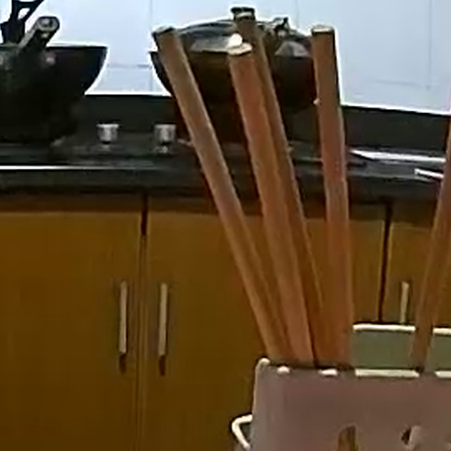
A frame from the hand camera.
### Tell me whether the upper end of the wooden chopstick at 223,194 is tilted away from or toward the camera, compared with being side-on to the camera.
Toward the camera

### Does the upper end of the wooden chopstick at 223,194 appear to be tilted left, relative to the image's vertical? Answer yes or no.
Yes

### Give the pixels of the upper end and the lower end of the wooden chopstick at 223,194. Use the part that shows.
161,29 and 281,361

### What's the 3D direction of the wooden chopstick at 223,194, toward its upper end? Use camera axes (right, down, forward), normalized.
x=-0.31, y=-0.90, z=-0.32

